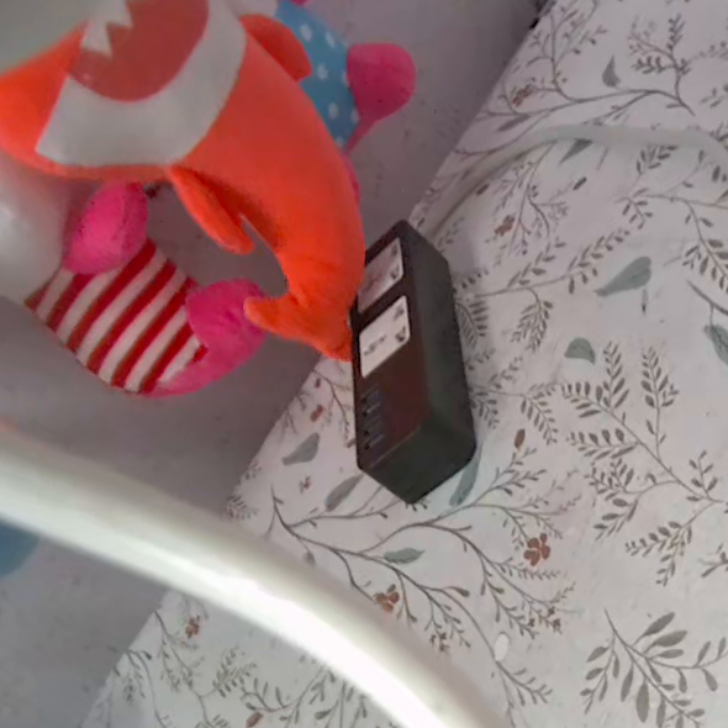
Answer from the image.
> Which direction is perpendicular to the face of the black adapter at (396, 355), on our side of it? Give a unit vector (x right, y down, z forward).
x=-0.70, y=-0.56, z=-0.45
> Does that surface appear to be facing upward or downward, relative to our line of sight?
upward
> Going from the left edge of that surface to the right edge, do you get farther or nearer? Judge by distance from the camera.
nearer
